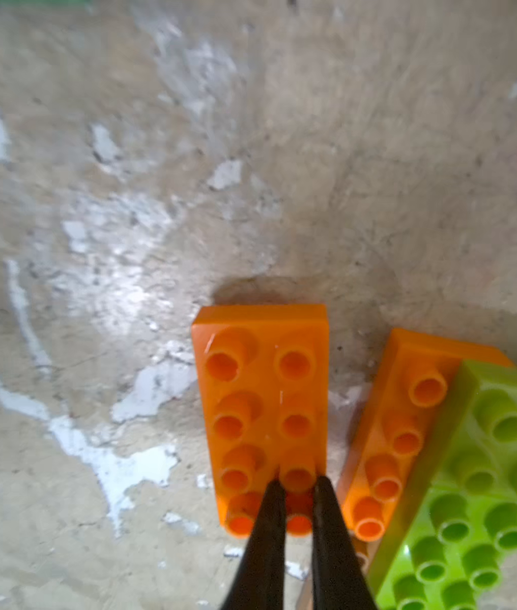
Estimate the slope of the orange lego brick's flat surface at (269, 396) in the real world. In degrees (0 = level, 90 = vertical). 4 deg
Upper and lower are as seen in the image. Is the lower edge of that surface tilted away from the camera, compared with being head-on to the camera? Yes
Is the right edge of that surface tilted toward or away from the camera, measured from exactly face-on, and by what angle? 4 deg toward
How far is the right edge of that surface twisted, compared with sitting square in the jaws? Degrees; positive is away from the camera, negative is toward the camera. 0
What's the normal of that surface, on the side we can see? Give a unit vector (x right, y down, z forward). (-0.10, 0.34, -0.93)
